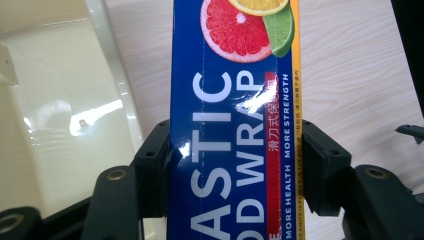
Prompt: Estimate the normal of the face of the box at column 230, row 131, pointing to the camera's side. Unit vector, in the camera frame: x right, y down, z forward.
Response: (0.04, -0.12, -0.99)

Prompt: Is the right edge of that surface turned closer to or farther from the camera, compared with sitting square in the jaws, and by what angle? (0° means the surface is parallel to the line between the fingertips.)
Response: 3° farther

